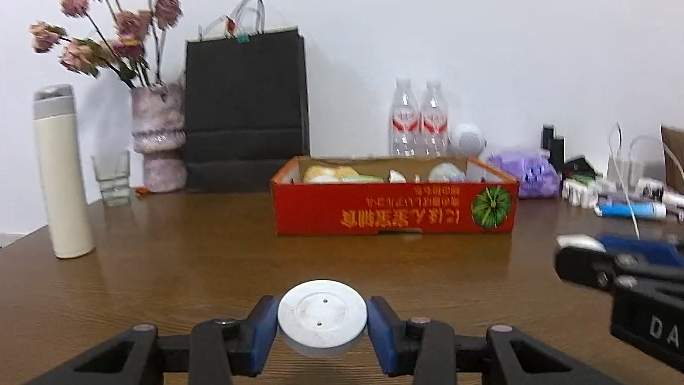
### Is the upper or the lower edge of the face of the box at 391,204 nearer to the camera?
the upper edge

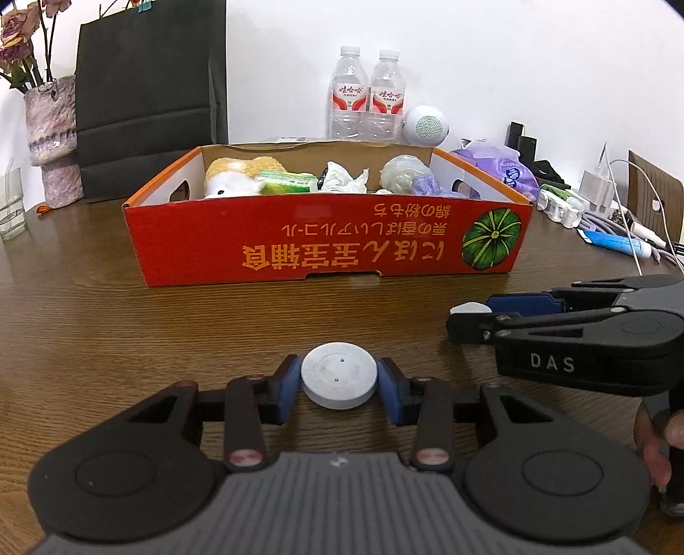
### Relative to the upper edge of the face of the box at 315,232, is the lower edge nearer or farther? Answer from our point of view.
farther

